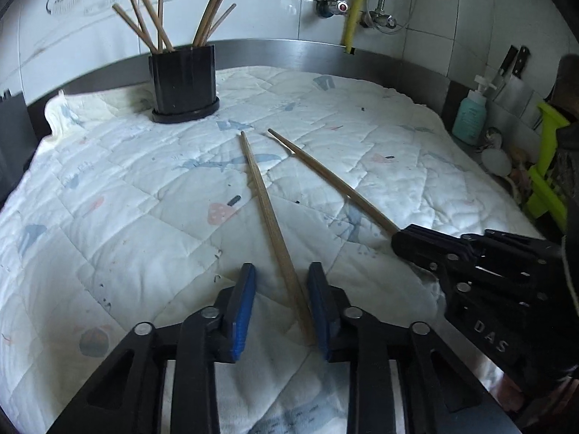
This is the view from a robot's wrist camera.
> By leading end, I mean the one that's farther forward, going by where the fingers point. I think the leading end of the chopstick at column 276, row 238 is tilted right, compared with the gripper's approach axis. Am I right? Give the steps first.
Ends: upper column 242, row 131; lower column 313, row 343
Axis, lower to upper (right, down, forward): [-0.29, -0.70, 0.66]
Fingers: [-0.04, -0.30, 0.95]
Result: No
